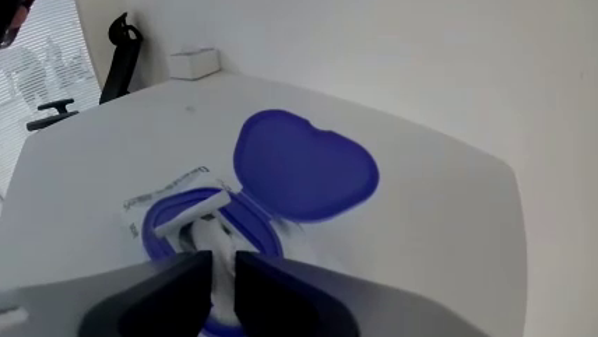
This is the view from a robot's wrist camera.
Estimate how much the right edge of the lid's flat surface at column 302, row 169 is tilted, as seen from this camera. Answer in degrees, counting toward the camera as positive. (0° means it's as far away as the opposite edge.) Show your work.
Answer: Normal (right, down, forward): [-0.07, -0.37, -0.92]
Result: 4
